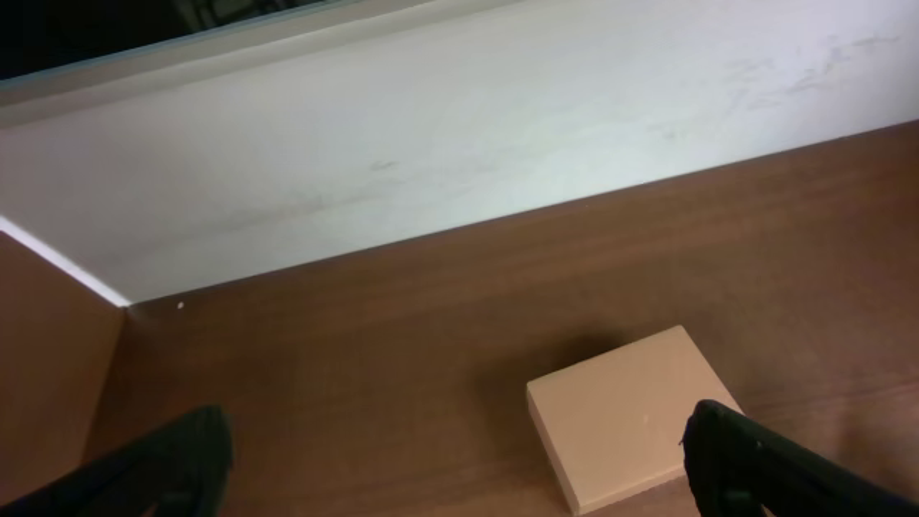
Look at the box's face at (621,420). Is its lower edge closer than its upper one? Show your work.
Normal (right, down, forward): x=-0.15, y=-0.58, z=-0.80
Result: yes
